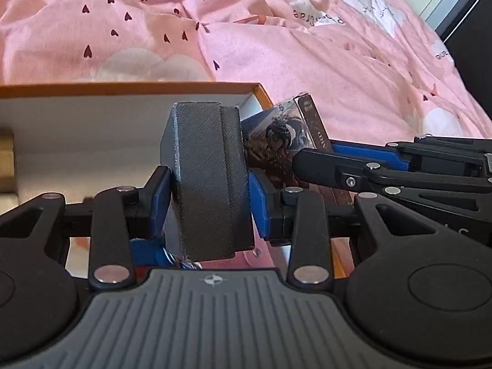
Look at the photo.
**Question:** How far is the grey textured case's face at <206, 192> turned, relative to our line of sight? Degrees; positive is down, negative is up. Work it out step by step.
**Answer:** Normal (right, down, forward): [0.33, 0.00, -0.95]
Result: 2

